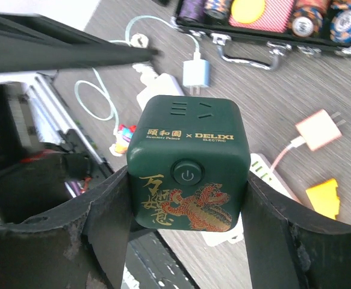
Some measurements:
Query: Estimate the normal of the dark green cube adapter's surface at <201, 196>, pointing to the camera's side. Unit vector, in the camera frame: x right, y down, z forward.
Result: [-0.10, 0.52, -0.85]
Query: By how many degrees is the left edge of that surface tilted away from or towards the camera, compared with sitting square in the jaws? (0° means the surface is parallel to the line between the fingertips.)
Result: 2° away
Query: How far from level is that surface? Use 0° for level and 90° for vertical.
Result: 41°
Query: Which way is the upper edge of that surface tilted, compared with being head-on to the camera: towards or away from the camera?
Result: Towards
